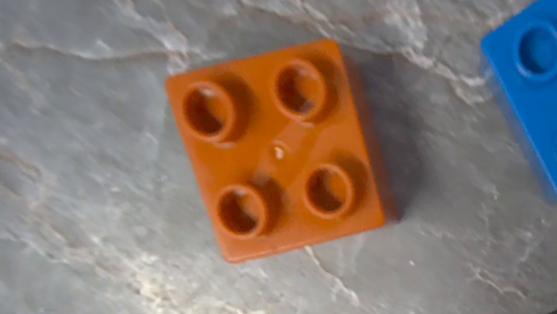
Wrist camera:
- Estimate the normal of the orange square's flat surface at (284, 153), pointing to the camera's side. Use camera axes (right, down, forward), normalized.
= (-0.27, -0.08, -0.96)
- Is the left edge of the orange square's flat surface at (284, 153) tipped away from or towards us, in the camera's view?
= away from us
